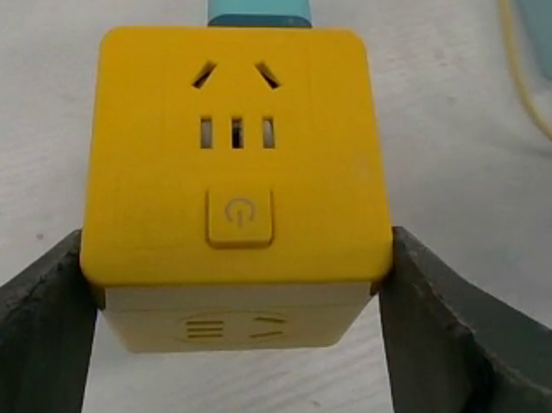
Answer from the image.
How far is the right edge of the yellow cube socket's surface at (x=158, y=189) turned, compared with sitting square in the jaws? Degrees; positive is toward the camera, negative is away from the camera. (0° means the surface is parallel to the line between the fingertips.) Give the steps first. Normal (right, down, forward): (0.10, -0.31, -0.94)
Line between the fingertips: (1.00, 0.00, 0.01)
Result: -5
